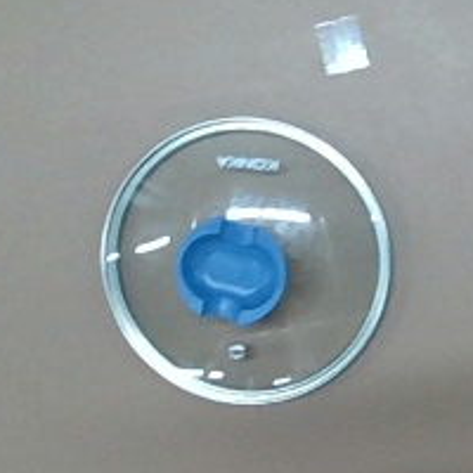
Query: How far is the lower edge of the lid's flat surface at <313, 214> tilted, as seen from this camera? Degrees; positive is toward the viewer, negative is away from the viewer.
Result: -2
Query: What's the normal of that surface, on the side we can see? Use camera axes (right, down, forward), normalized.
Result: (-0.21, 0.05, -0.98)
